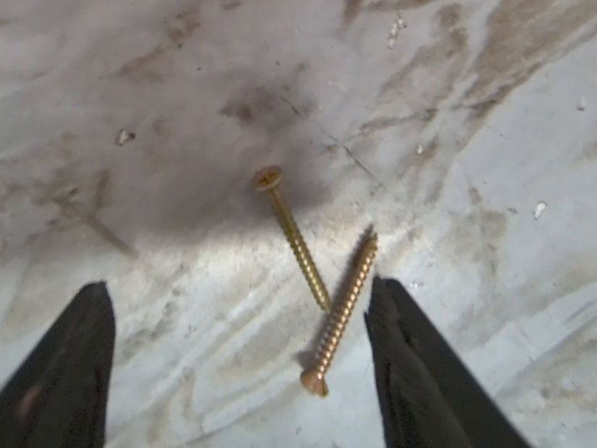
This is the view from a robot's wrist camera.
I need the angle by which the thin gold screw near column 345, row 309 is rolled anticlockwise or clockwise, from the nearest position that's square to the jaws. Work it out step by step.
Ends: upper column 377, row 233; lower column 310, row 392
Axis, lower to upper (right, down, forward): (0.39, -0.83, -0.39)
Fingers: (-0.09, -0.72, 0.68)
Result: 23° clockwise
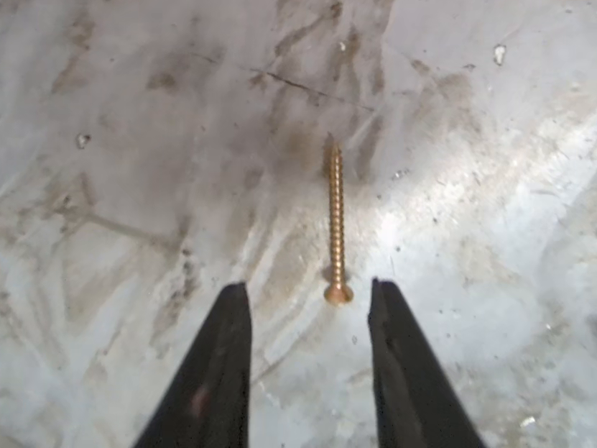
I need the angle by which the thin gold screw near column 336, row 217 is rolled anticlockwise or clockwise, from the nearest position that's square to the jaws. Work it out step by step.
Ends: upper column 334, row 138; lower column 338, row 304
Axis, lower to upper (right, down, forward): (-0.05, -0.87, -0.49)
Fingers: (0.02, -0.72, 0.69)
Result: 2° anticlockwise
